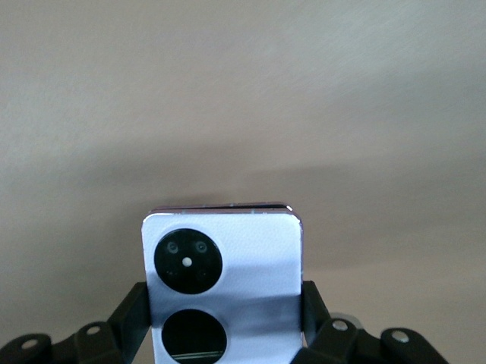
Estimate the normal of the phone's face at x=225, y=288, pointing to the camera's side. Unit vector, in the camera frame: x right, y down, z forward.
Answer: x=-0.01, y=0.15, z=-0.99
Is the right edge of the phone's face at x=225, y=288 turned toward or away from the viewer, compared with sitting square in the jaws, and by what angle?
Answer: Toward the viewer by 1°
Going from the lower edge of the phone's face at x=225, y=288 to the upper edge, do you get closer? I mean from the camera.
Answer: Yes
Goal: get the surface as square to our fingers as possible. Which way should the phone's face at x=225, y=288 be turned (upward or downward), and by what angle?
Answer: Turn it upward by 2°
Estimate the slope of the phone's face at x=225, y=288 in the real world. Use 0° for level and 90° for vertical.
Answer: 5°
